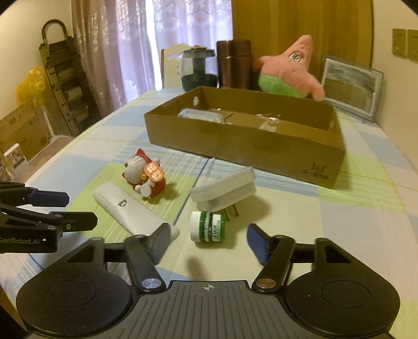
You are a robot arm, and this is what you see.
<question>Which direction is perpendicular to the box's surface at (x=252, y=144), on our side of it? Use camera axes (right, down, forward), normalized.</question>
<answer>[-0.46, 0.55, -0.69]</answer>
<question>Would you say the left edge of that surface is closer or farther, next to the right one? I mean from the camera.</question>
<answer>farther</answer>
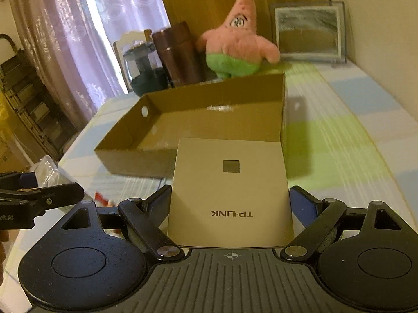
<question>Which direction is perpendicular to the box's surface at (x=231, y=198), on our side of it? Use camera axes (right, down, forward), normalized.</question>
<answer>[0.00, -0.54, -0.84]</answer>
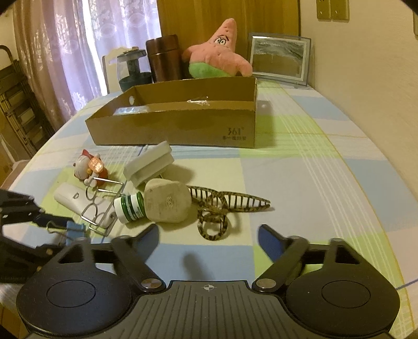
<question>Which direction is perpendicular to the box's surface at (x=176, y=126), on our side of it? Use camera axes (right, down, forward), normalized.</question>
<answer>[-0.21, 0.64, -0.74]</answer>
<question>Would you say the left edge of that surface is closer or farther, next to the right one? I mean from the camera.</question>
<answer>farther</answer>
